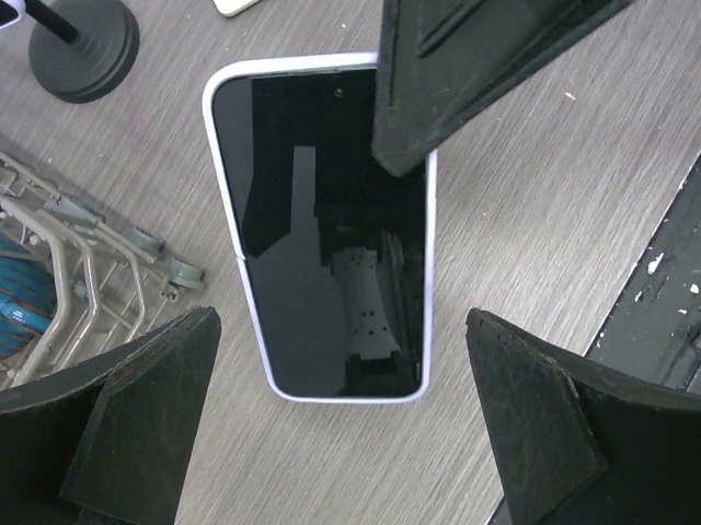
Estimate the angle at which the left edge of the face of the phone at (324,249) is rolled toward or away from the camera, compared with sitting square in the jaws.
6° away
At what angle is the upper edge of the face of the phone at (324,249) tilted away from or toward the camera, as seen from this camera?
29° toward
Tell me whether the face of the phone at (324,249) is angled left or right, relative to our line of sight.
Left
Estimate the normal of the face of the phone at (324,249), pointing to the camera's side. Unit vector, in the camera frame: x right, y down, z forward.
x=-0.10, y=0.51, z=-0.86
